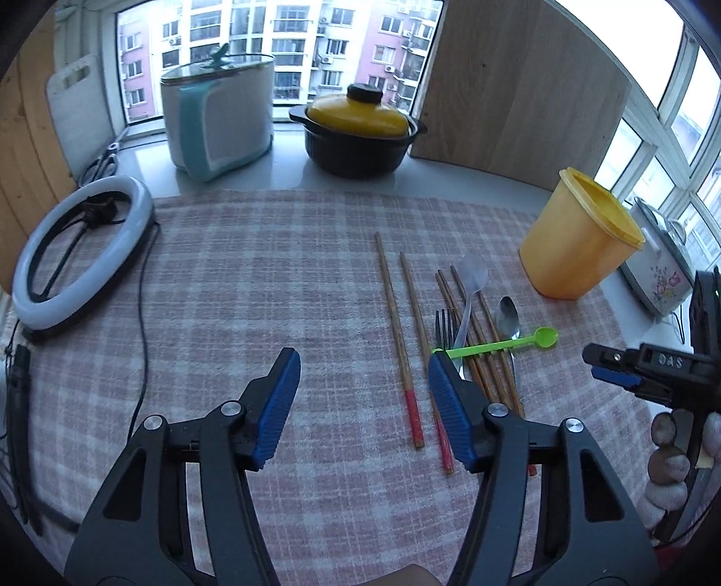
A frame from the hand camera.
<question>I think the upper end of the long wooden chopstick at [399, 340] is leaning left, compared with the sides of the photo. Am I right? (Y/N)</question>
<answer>Y</answer>
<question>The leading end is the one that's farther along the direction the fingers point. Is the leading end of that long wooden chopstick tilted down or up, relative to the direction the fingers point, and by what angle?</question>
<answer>40° up.</answer>
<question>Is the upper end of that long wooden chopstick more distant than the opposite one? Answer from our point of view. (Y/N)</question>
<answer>Y</answer>
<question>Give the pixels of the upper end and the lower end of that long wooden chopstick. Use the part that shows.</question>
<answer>[376, 232] and [419, 448]</answer>
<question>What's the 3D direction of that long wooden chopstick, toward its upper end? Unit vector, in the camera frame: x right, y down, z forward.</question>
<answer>(-0.12, -0.83, 0.54)</answer>
